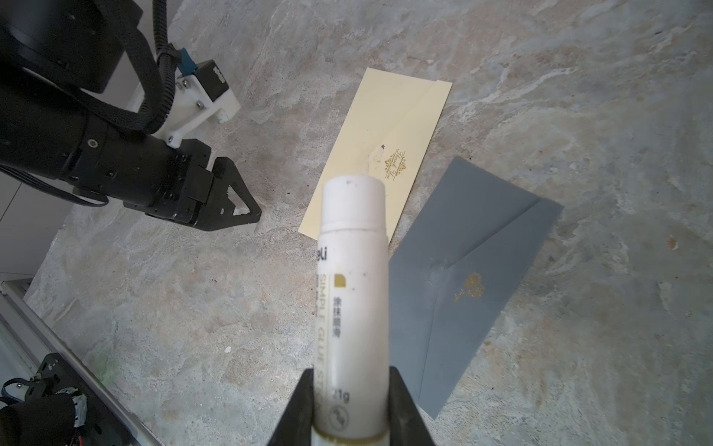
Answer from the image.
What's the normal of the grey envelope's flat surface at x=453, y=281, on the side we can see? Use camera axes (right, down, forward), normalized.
(-0.24, -0.29, -0.93)
